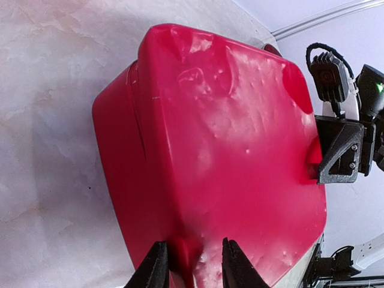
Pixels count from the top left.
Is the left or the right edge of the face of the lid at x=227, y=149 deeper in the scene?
the right edge
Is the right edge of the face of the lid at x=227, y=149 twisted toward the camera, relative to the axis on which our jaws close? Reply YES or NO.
NO
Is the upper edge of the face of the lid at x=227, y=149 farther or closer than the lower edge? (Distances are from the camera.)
farther
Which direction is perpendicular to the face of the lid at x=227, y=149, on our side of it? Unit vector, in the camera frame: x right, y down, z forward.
[0.59, -0.14, -0.80]
